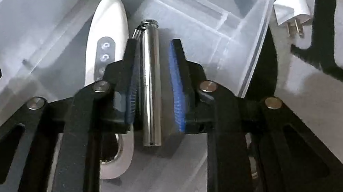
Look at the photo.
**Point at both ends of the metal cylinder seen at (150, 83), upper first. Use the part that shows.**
(148, 19) and (153, 146)

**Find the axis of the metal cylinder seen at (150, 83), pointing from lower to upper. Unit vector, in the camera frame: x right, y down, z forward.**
[-0.07, -1.00, 0.06]

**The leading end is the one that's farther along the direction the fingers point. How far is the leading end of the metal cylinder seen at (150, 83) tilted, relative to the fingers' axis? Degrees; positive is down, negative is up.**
-44

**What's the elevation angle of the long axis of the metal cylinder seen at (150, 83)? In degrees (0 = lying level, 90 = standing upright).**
5°

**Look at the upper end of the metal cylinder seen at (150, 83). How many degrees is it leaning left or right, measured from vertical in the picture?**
2° left

